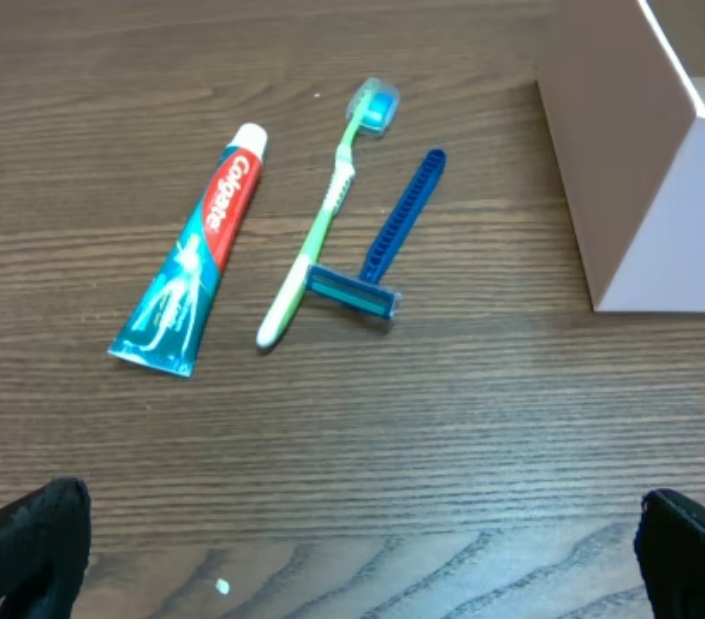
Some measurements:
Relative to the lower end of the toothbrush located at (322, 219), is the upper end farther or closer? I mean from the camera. Farther
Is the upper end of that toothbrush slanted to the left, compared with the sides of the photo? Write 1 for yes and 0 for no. 0
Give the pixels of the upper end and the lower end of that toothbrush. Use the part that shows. (381, 81) and (266, 350)
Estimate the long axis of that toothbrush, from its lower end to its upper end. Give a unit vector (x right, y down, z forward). (0.26, -0.77, 0.58)
